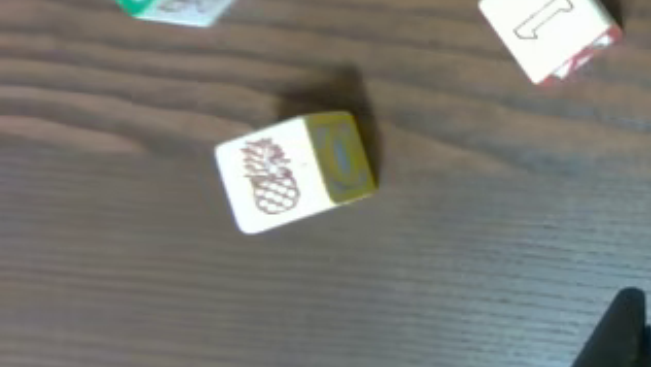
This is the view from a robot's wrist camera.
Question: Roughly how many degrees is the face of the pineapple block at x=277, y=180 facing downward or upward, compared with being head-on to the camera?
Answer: 9° down.

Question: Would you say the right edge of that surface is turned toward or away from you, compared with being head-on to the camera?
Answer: Toward.

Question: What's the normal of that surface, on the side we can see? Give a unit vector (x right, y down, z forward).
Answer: [-0.48, 0.13, -0.86]

